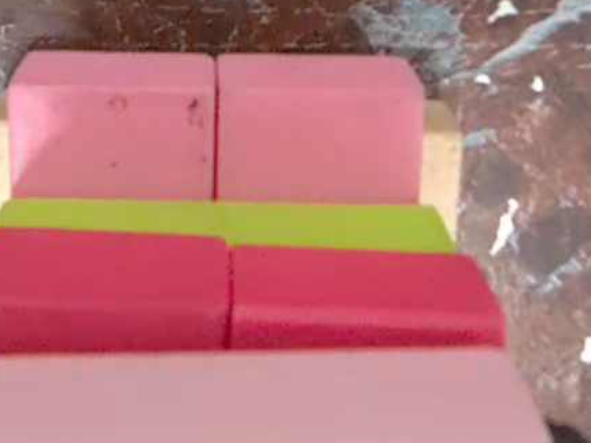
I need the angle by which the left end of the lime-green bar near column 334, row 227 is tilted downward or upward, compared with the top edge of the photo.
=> 1 degree up.
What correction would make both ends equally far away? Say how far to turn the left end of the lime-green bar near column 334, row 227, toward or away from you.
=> Turn it 10 degrees away from me.
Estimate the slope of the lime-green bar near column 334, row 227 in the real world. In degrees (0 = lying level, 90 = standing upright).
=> 2 degrees.
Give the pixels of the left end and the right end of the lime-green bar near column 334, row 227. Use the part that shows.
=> column 218, row 224 and column 453, row 230
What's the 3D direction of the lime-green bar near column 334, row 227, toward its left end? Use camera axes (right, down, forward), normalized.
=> [-0.99, -0.01, -0.14]
